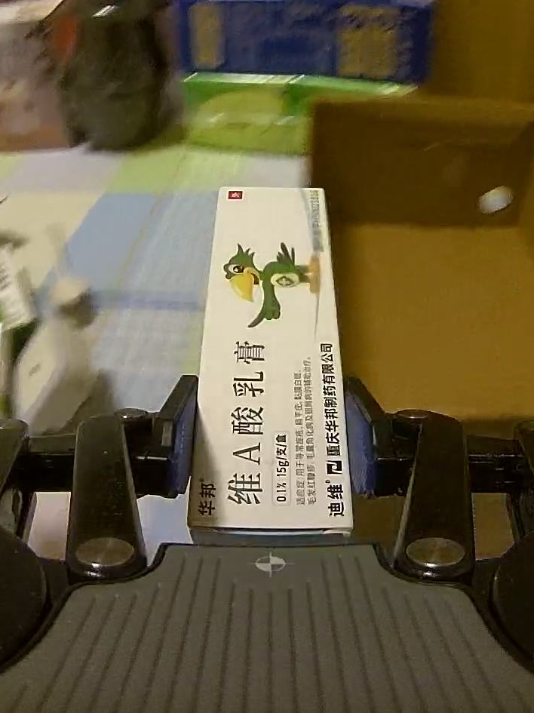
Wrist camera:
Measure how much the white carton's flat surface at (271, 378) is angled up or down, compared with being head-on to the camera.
up by 29 degrees

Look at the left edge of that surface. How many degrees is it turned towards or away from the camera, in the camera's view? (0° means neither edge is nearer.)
towards by 1 degree

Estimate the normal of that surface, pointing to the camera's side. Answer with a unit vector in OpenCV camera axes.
[0.00, -0.52, -0.86]

